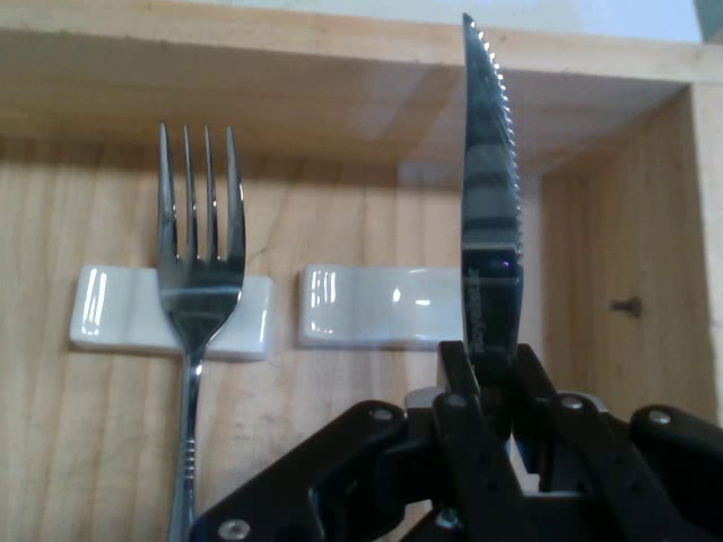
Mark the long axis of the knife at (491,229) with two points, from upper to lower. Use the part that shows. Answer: (493,12) and (491,437)
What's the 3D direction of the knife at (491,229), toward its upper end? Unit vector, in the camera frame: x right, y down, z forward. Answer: x=-0.02, y=-1.00, z=-0.10
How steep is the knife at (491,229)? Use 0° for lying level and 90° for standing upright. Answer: 21°
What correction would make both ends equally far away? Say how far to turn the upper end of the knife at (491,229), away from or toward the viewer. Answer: turn it 2° away from the viewer
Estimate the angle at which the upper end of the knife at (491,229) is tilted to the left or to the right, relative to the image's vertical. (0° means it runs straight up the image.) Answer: 0°
